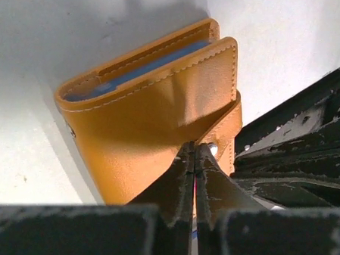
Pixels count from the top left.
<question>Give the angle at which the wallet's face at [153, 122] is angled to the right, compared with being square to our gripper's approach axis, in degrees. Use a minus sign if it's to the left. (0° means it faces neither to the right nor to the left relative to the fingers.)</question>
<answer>37</answer>
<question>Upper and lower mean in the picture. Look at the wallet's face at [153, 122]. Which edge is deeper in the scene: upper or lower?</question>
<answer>Lower.</answer>
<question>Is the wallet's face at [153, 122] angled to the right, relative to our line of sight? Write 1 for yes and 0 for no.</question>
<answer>1</answer>
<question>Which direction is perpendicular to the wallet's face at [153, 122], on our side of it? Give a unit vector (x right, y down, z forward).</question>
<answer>x=0.53, y=0.52, z=-0.67</answer>
